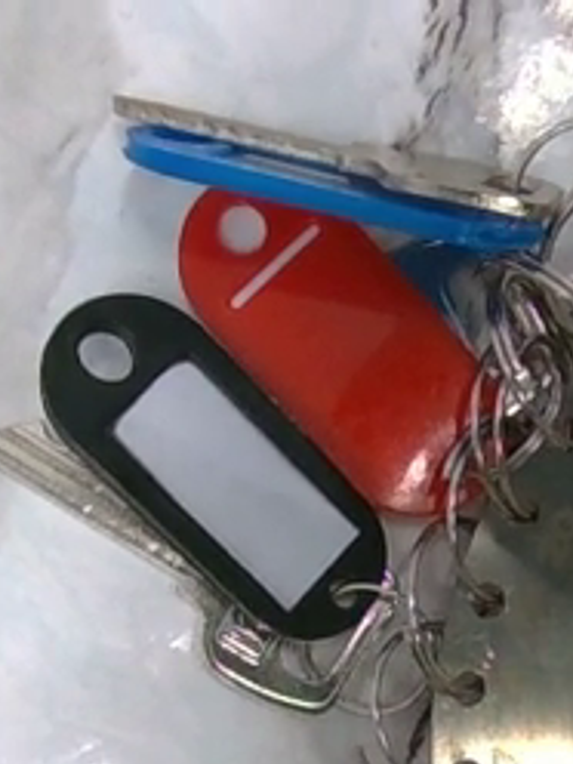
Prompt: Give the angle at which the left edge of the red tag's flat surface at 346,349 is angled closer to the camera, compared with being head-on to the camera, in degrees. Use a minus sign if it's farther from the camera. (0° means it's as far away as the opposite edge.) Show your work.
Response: Normal (right, down, forward): (-0.13, -0.10, -0.99)
Result: -5

